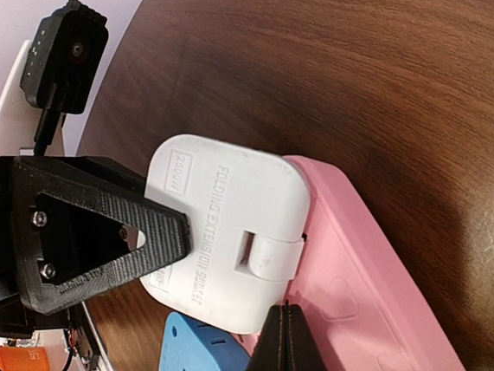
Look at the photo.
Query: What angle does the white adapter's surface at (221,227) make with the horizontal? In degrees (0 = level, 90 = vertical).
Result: 29 degrees
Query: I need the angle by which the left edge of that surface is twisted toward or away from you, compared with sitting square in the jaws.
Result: 7 degrees away
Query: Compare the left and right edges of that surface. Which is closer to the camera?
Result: right
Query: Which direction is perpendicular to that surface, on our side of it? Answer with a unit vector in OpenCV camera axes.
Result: [-0.24, 0.06, -0.97]
